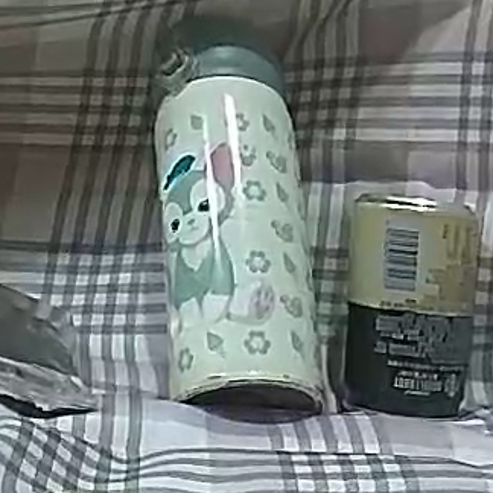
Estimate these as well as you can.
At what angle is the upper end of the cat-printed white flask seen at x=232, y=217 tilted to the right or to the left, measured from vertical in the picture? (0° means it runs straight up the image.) To the left by 6°.
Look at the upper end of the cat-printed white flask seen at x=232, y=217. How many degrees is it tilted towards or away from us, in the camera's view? Away from us by 32°.
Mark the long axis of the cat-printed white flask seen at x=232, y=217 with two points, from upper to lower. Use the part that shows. x=208, y=19 and x=250, y=417
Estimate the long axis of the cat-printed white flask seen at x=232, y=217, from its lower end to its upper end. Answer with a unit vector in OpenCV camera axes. (-0.07, -0.87, 0.49)
